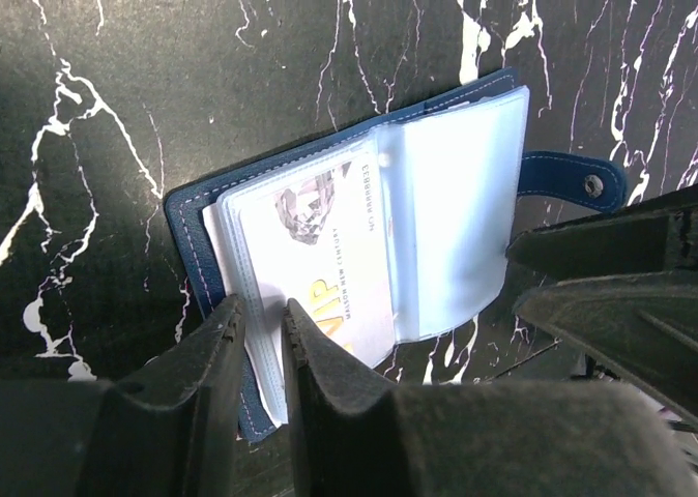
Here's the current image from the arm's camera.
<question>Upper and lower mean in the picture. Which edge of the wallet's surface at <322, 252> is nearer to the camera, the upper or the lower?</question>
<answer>Upper</answer>
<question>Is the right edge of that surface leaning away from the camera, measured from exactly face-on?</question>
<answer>Yes</answer>
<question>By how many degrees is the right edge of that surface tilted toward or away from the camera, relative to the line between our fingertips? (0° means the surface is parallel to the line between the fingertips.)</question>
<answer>27° away</answer>
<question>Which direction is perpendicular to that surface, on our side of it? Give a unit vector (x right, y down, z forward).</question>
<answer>(0.60, 0.33, -0.73)</answer>
